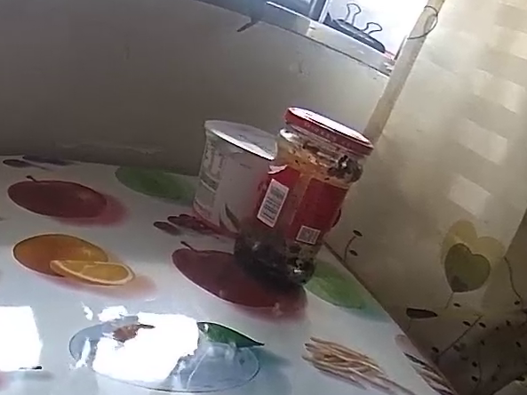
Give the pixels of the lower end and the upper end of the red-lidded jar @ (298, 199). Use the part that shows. (263, 278) and (333, 120)
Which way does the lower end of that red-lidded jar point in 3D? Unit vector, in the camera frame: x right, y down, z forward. [-0.37, 0.89, 0.26]
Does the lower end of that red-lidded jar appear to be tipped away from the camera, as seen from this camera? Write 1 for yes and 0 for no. 1
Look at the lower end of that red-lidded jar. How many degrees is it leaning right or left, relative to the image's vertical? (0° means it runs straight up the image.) Left by 24°
